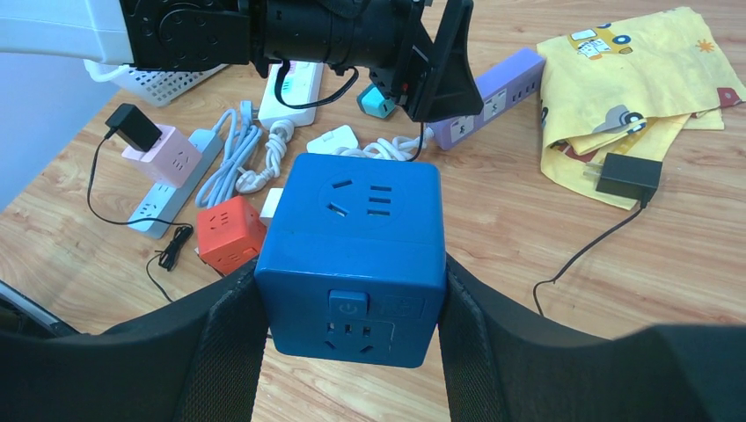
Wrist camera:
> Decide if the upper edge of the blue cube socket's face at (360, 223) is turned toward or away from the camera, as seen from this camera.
away
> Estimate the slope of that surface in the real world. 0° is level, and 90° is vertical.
19 deg
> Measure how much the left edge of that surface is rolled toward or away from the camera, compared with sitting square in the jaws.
toward by 3 deg
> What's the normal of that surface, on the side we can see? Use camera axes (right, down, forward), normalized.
x=0.05, y=-0.65, z=-0.75
